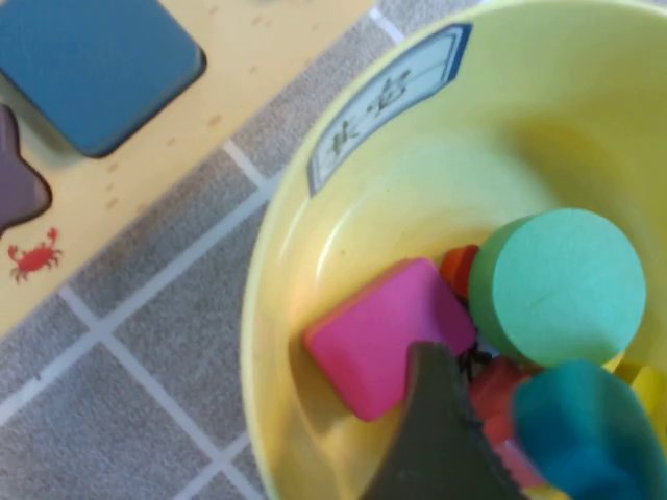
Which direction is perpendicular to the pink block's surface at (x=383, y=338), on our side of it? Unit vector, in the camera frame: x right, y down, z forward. [0.17, -0.13, -0.98]
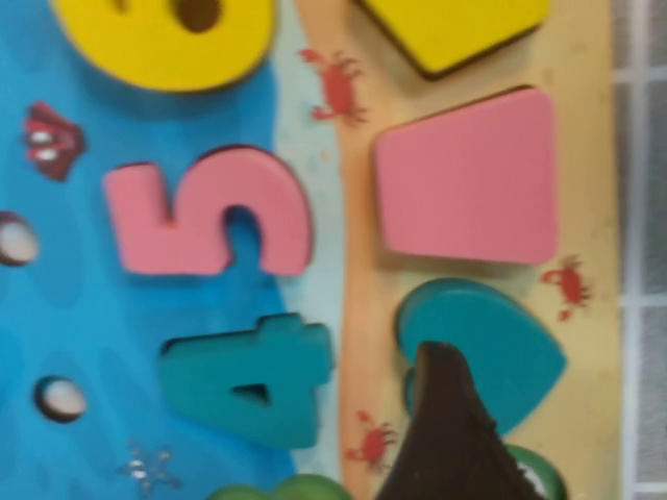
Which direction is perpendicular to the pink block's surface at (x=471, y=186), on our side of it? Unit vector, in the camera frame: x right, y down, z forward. [-0.09, 0.25, -0.96]
